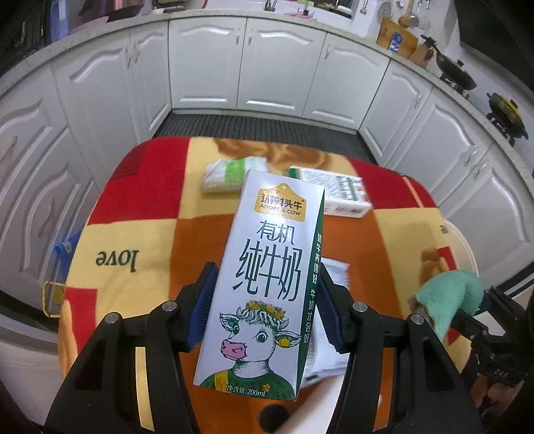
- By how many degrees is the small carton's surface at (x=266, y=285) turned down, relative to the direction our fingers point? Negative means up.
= -39
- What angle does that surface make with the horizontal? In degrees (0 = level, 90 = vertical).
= 11 degrees
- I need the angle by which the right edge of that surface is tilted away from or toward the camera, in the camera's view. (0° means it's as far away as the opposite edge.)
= away by 5 degrees
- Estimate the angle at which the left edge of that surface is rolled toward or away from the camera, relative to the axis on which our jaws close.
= toward by 4 degrees
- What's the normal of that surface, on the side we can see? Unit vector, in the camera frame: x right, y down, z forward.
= (0.09, -0.41, -0.91)
